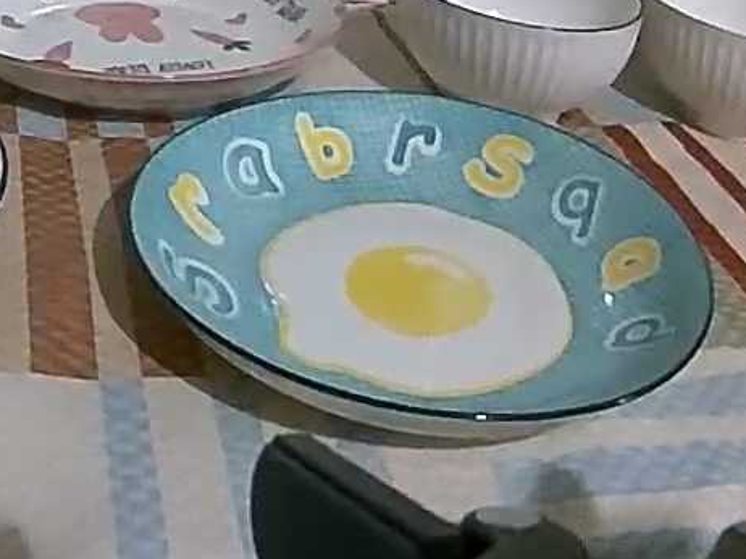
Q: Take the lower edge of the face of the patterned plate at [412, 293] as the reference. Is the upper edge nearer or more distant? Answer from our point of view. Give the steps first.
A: Normal (right, down, forward): x=0.15, y=-0.82, z=-0.55
Result: More distant
